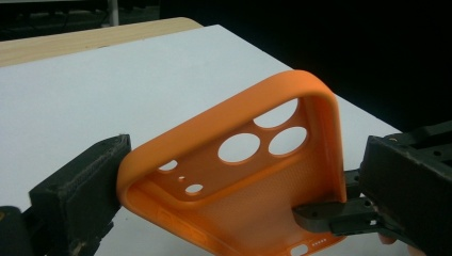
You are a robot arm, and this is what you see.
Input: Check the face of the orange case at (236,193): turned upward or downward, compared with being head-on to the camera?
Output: downward
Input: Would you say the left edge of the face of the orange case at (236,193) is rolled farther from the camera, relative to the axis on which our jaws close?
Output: no
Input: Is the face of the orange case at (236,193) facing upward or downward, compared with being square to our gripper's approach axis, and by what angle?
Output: downward by 24°
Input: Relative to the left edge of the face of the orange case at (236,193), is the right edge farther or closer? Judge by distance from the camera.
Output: farther
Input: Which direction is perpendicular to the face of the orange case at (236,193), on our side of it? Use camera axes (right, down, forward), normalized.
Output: x=0.19, y=0.65, z=-0.74
